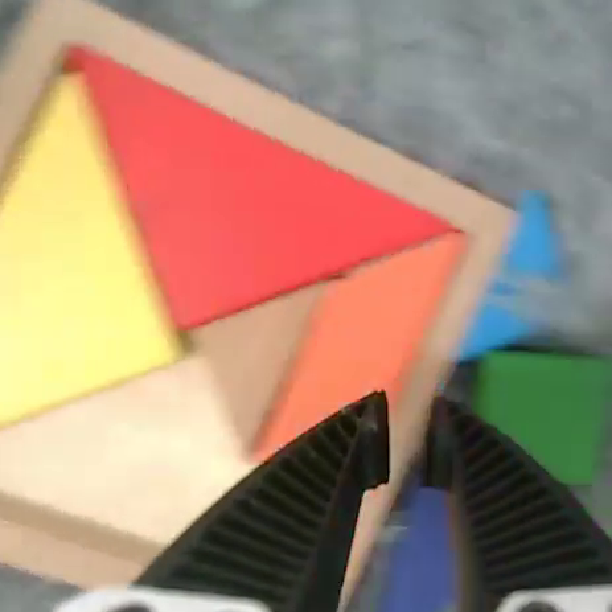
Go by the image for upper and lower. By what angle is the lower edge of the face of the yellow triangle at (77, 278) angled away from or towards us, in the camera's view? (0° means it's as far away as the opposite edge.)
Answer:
0 deg.
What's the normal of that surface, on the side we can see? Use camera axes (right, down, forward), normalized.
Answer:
x=-0.05, y=0.03, z=-1.00
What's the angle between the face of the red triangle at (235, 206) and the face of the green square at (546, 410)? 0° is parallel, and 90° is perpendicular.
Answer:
3 deg.
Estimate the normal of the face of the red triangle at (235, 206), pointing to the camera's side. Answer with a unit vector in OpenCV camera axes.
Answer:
x=-0.01, y=0.01, z=-1.00
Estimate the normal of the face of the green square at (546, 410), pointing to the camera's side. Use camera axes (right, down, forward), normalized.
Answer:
x=-0.06, y=0.05, z=-1.00
